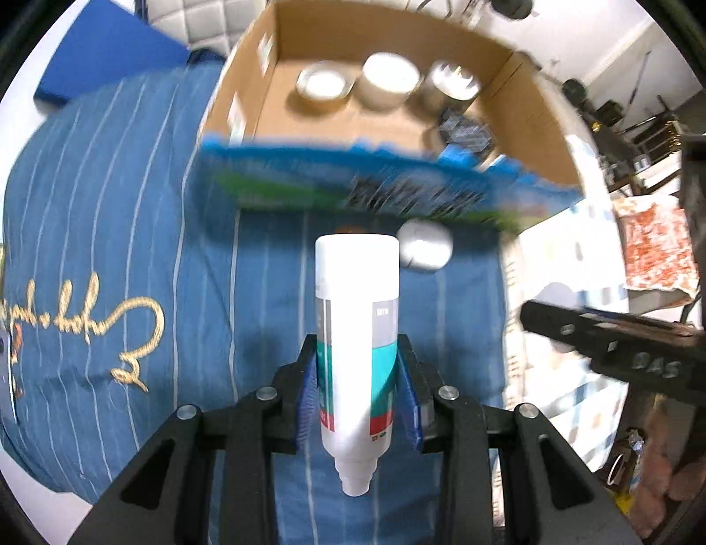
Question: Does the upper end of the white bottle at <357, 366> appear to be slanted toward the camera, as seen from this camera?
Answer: Yes.

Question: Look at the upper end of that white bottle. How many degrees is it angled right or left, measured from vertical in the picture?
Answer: 1° right.

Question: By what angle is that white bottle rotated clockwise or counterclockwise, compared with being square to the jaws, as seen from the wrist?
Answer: 0°.

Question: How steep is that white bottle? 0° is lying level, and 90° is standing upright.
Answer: 15°.

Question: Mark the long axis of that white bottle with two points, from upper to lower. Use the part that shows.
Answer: <358, 234> and <355, 496>

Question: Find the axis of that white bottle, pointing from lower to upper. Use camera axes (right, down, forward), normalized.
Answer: x=0.01, y=-1.00, z=-0.10

